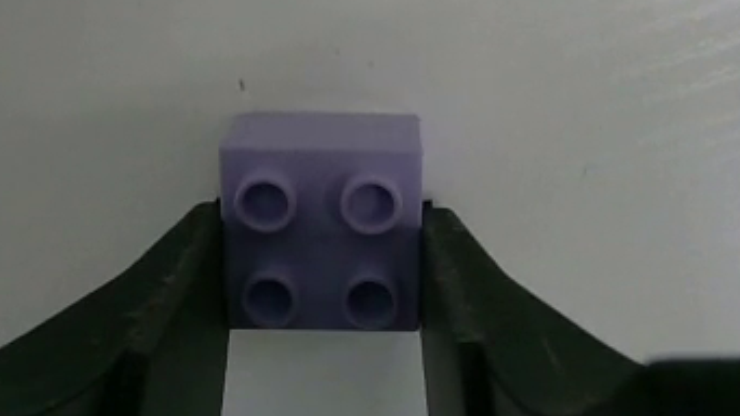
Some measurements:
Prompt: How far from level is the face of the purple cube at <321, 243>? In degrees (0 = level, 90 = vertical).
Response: 6°

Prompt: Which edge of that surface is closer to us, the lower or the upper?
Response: the upper edge

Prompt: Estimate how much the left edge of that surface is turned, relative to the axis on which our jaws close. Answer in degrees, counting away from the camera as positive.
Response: 2

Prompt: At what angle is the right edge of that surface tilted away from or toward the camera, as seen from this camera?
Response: toward the camera by 5°

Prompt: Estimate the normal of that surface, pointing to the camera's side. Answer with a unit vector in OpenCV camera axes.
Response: x=-0.03, y=0.28, z=-0.96

